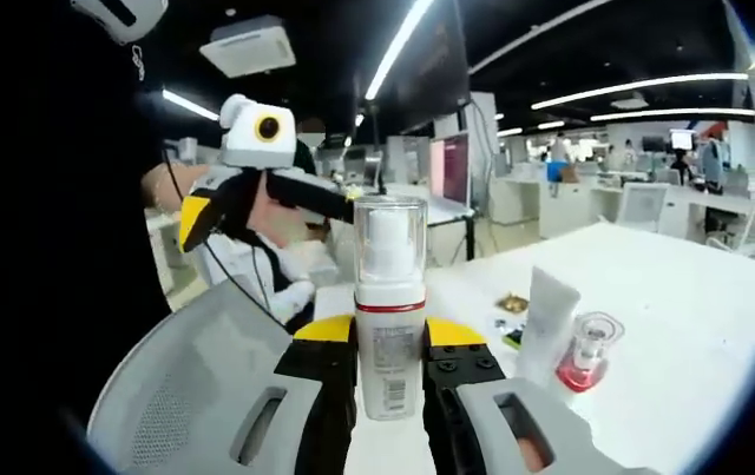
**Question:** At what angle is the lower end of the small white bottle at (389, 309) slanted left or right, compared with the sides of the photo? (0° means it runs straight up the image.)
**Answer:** 1° right.

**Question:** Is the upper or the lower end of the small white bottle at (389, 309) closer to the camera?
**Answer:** Upper.

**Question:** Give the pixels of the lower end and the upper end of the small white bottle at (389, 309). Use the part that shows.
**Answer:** (390, 420) and (388, 196)

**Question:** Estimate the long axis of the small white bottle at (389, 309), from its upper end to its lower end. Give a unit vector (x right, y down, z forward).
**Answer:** [0.01, 0.99, 0.14]

